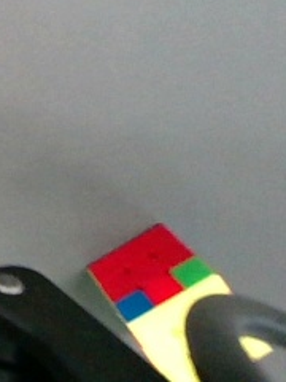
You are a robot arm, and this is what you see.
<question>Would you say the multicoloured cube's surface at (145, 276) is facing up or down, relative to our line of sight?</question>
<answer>up</answer>
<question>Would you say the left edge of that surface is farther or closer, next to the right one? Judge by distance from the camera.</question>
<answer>farther</answer>
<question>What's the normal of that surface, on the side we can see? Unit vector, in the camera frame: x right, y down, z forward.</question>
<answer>x=-0.41, y=-0.70, z=-0.59</answer>
